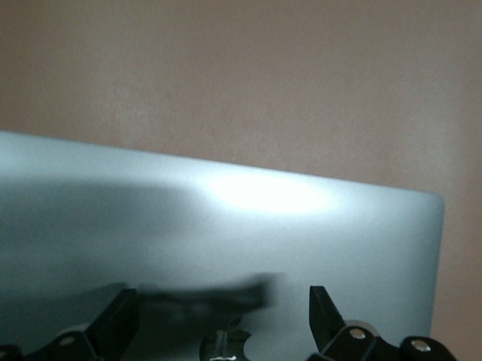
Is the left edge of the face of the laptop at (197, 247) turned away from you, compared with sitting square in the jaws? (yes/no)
No

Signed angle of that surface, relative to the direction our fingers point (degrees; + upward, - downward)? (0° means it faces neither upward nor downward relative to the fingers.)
4

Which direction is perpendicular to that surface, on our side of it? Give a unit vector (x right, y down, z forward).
x=0.25, y=-0.01, z=-0.97

